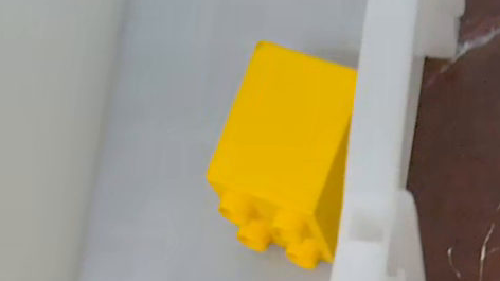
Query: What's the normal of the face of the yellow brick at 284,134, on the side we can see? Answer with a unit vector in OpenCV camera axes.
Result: x=-0.29, y=-0.50, z=-0.82
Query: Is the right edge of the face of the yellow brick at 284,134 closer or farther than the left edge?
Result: closer
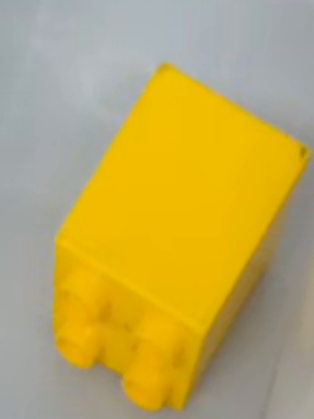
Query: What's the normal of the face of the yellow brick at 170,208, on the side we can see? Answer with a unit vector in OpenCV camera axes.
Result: x=0.09, y=-0.54, z=-0.84
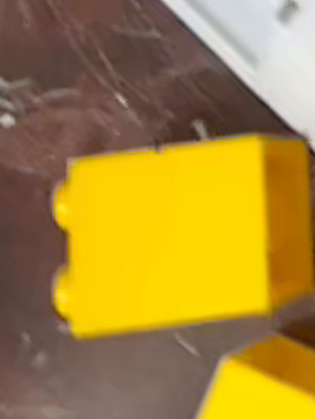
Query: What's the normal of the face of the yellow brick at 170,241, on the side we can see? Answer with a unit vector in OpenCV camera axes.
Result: x=-0.38, y=0.03, z=-0.92
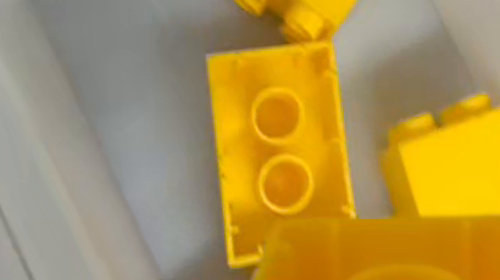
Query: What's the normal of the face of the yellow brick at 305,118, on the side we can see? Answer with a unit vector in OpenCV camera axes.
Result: x=-0.04, y=-0.03, z=-1.00
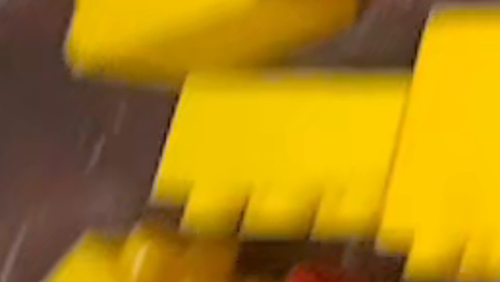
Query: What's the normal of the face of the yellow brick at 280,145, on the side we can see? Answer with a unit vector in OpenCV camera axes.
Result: x=-0.63, y=-0.10, z=-0.77
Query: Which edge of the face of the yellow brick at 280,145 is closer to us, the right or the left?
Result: the right edge
